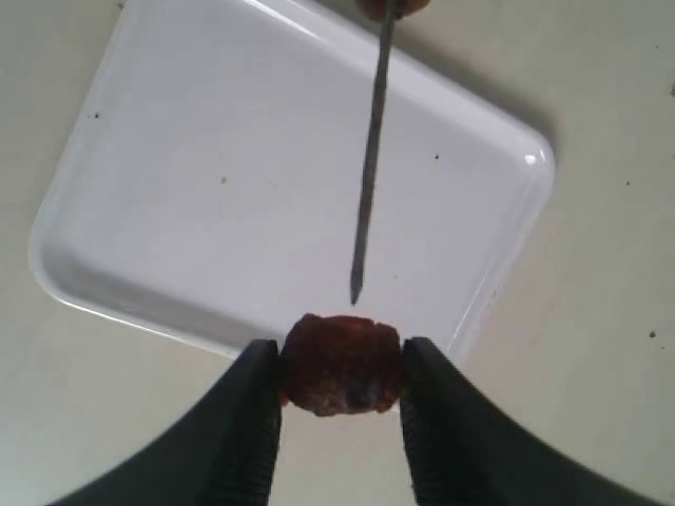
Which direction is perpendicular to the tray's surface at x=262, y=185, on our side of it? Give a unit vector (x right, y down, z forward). (0.25, 0.25, -0.93)
